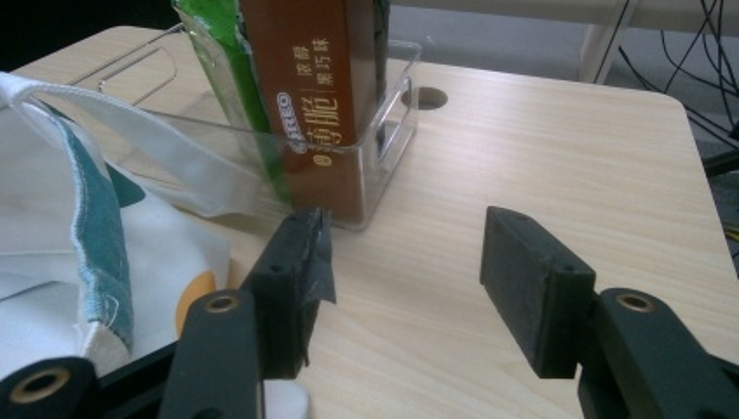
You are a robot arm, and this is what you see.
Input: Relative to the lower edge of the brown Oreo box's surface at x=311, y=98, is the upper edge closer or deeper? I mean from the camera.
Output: closer
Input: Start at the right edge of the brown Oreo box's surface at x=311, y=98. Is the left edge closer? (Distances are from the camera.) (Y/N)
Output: N
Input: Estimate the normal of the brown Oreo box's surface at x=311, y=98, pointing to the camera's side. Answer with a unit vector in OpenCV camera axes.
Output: [-0.26, 0.69, -0.68]
